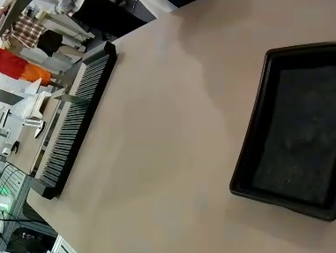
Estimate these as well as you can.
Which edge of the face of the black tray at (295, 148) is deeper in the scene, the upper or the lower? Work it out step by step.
Normal (right, down, forward): [-0.72, -0.44, -0.53]
Result: upper
